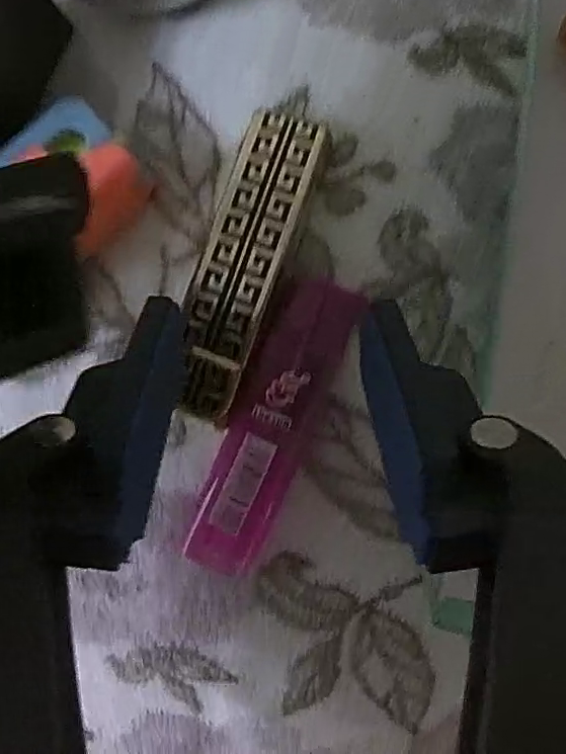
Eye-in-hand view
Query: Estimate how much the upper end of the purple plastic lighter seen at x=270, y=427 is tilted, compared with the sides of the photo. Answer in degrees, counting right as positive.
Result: 23
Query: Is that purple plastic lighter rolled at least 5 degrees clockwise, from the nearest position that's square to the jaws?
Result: Yes
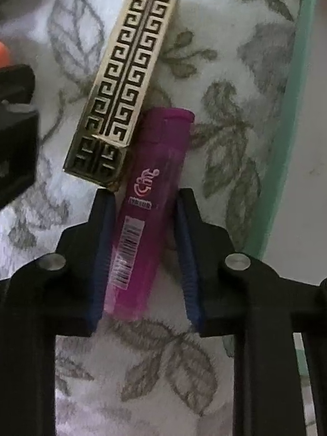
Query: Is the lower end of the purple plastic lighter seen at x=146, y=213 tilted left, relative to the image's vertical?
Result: Yes
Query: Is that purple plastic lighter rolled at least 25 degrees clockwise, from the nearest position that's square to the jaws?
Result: No
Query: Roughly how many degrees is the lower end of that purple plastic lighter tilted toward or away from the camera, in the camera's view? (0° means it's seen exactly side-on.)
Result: 4 degrees away
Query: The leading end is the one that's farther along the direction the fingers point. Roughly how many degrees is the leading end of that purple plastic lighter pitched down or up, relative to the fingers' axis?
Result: 62 degrees up
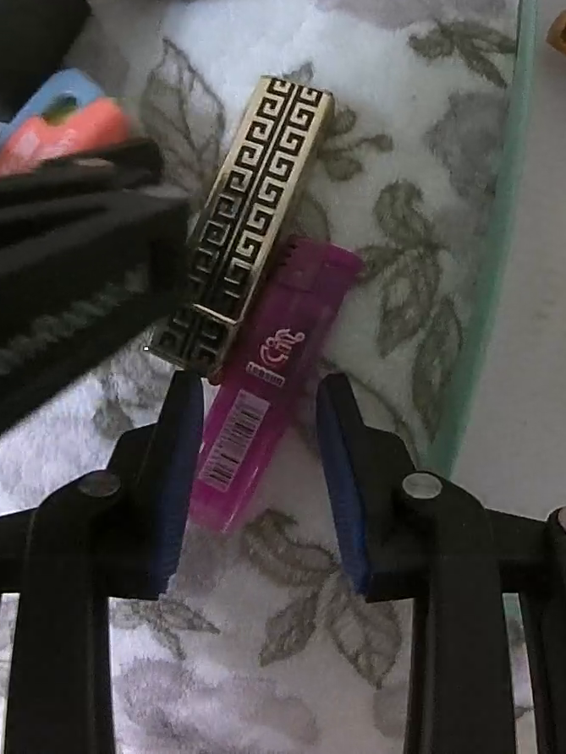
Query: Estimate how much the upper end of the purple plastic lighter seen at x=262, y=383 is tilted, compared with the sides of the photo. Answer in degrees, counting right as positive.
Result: 21
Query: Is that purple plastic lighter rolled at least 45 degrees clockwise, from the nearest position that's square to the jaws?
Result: No
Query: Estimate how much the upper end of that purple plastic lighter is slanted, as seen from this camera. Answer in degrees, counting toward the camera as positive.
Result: 7
